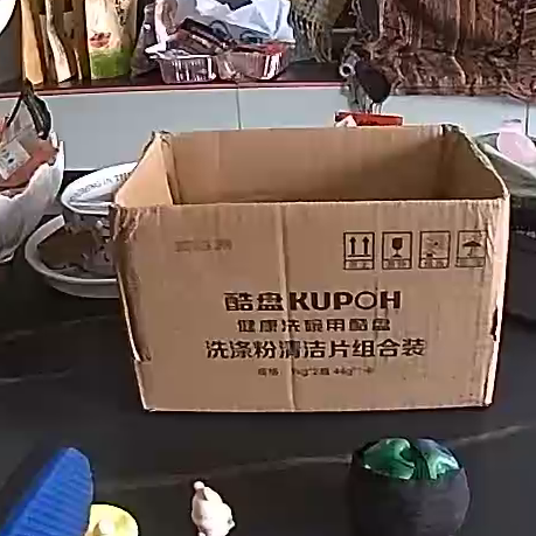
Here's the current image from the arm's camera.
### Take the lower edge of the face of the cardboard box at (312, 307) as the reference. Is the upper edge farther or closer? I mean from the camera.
closer

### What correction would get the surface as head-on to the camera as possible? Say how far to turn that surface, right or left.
turn it right by 2°

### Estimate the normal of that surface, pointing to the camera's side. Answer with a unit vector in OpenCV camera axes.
[-0.09, 0.48, -0.87]

